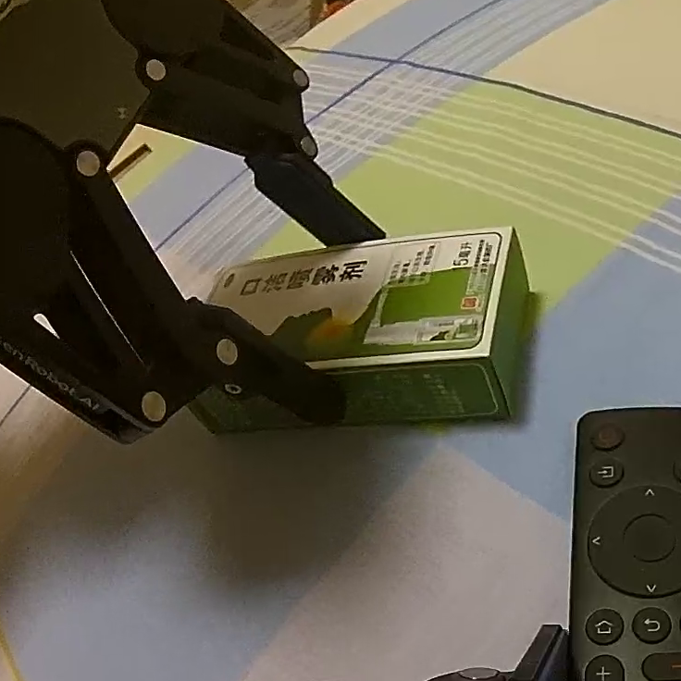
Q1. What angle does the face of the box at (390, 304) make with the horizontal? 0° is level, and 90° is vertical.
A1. 2 degrees.

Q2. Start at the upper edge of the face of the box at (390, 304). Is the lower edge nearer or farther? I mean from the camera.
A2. Nearer.

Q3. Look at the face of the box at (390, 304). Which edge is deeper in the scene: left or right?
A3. The left edge.

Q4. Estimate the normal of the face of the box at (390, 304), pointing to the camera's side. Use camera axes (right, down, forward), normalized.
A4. (-0.38, -0.60, -0.70)

